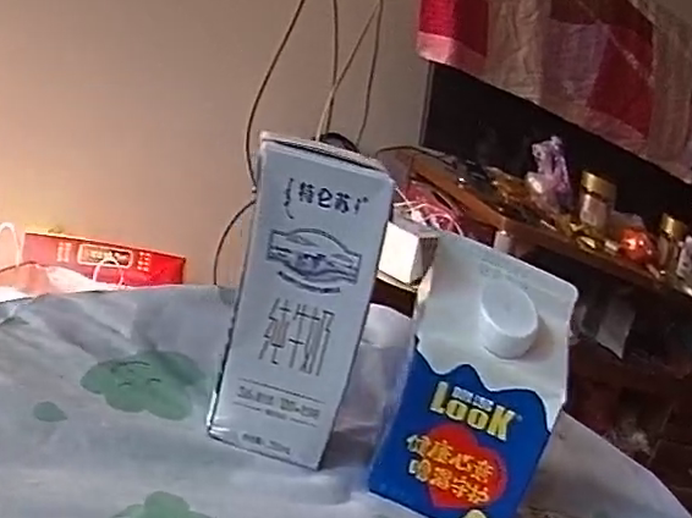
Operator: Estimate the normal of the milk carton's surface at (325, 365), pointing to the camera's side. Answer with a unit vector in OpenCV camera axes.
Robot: [0.08, 0.27, -0.96]
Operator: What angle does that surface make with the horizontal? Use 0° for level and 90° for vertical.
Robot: 88 deg
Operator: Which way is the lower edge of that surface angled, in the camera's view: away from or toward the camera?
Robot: Away
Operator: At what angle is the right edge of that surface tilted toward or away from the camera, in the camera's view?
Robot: Away by 2 deg
